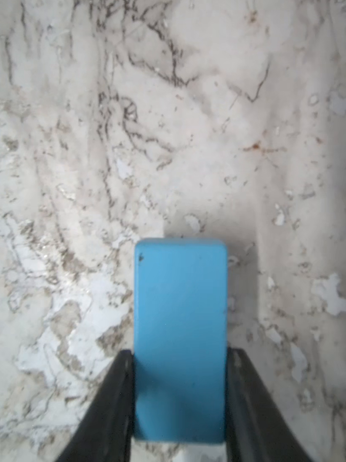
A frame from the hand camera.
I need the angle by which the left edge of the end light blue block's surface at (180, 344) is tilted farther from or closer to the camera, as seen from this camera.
1 degree farther.

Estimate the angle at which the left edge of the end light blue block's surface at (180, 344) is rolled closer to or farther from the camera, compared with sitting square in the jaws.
2 degrees farther.

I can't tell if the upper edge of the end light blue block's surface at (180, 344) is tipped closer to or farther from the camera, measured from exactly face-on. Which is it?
Closer.

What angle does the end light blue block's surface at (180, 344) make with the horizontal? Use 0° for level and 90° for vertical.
2 degrees.

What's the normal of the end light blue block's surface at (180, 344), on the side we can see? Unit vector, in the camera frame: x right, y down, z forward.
(-0.04, 0.08, -1.00)

